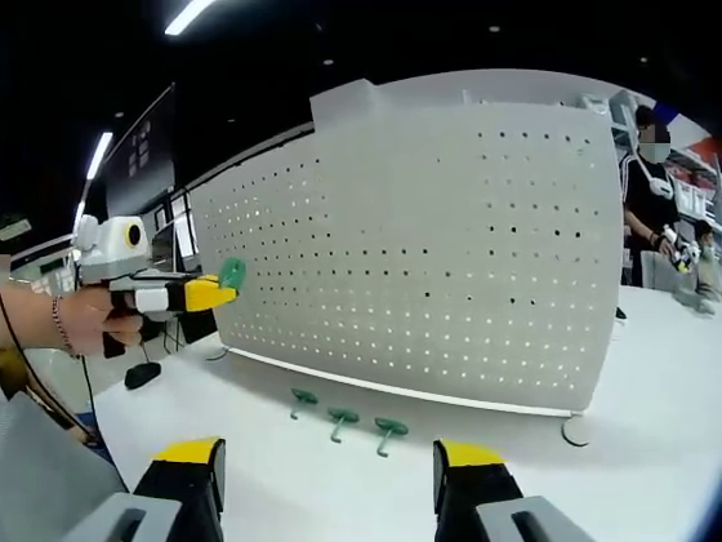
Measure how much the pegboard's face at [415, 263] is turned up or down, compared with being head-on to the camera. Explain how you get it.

Normal (right, down, forward): x=-0.44, y=0.22, z=-0.87
Result: down by 11 degrees

